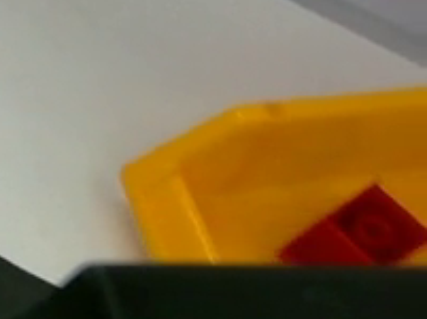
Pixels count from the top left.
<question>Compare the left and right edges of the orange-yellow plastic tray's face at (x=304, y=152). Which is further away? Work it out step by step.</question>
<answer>Normal (right, down, forward): [0.33, 0.86, -0.39]
Result: The right edge.</answer>
